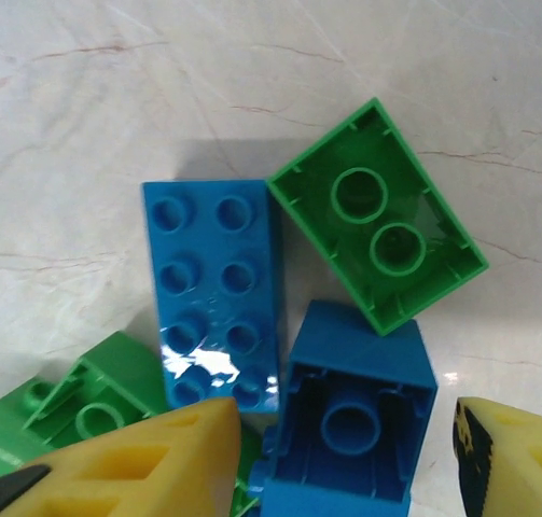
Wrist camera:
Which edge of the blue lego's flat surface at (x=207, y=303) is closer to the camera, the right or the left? The right edge
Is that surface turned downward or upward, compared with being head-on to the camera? Downward
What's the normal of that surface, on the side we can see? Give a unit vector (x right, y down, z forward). [-0.21, 0.23, -0.95]
